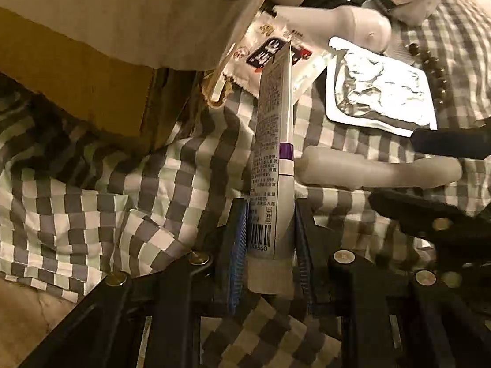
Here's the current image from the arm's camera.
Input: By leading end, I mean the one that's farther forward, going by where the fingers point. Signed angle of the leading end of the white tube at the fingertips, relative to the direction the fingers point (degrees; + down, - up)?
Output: -56
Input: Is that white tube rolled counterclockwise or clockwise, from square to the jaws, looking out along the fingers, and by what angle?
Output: 2° clockwise
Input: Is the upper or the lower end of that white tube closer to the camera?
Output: Lower
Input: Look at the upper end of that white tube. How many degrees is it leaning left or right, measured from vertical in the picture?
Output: 2° right
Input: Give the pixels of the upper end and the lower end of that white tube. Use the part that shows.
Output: (276, 43) and (268, 294)
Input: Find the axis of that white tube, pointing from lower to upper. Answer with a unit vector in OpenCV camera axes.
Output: [0.06, -0.99, 0.15]
